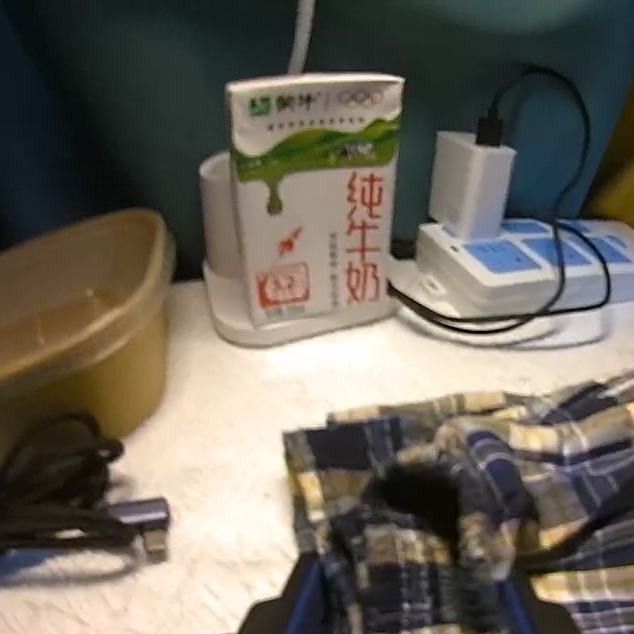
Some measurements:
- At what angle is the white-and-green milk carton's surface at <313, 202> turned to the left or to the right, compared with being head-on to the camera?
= right by 12°
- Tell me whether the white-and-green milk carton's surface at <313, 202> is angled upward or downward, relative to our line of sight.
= down
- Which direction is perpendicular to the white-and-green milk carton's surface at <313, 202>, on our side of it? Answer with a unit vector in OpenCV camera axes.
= [0.21, 0.54, -0.82]
